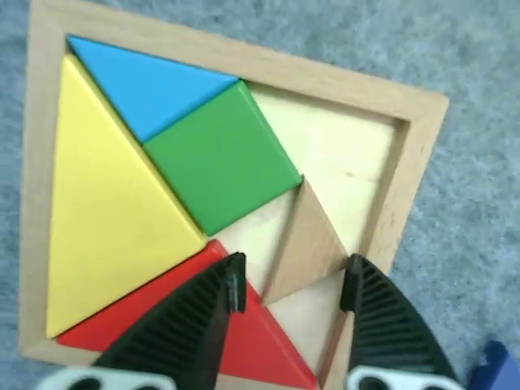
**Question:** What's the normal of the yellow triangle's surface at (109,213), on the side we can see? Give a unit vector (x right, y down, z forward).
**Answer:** (-0.07, 0.26, -0.96)

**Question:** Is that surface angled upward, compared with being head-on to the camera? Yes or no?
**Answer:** no

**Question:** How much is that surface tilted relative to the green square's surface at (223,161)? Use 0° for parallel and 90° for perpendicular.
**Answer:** 1°

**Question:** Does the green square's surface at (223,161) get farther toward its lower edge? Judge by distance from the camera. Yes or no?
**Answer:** yes

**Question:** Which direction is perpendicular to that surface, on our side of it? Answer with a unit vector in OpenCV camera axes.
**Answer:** (-0.06, 0.27, -0.96)

